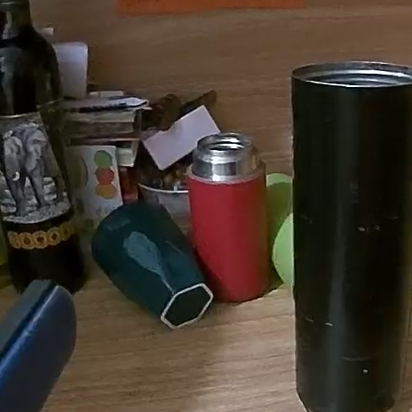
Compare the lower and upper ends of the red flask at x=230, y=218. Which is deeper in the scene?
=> the lower end
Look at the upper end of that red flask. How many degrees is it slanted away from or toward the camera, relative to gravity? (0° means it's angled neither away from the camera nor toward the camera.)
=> away from the camera by 3°
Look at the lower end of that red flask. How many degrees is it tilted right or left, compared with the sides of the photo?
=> right by 8°
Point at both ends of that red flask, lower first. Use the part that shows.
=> x=242, y=302 and x=219, y=132
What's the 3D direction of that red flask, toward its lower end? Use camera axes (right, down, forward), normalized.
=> x=0.13, y=0.92, z=0.36
